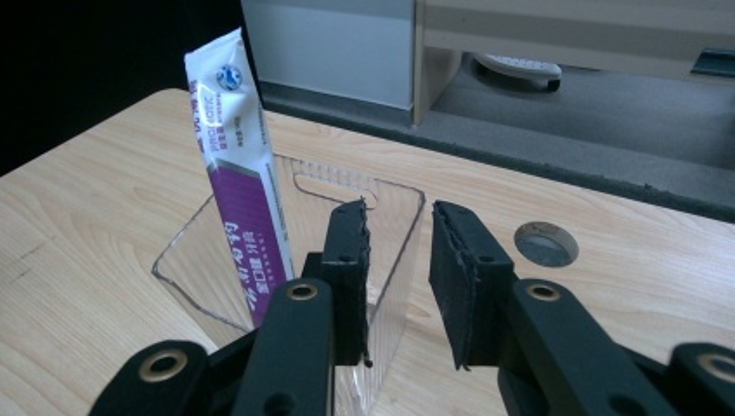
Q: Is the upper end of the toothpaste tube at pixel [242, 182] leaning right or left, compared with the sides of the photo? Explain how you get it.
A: Ends: upper [204, 31]; lower [277, 319]
Result: left
